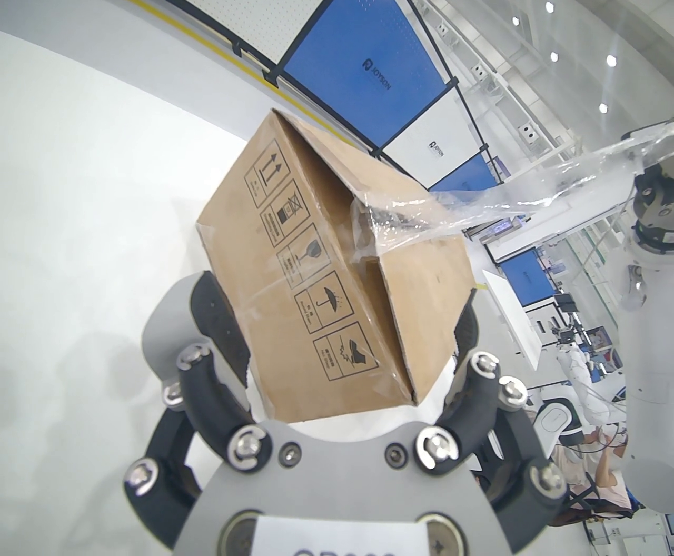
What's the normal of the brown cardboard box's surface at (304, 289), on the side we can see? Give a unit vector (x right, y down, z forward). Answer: x=-0.58, y=0.13, z=-0.80
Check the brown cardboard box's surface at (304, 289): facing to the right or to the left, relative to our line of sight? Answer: Left
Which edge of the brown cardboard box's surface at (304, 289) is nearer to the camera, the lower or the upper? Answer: Upper
